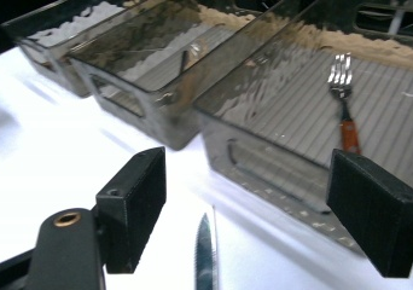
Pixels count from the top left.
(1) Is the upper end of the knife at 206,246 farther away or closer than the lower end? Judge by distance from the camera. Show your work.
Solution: Ends: upper 207,208; lower 204,289
Axis, lower to upper (right, down, forward): [0.04, -0.75, 0.66]
Result: Farther away
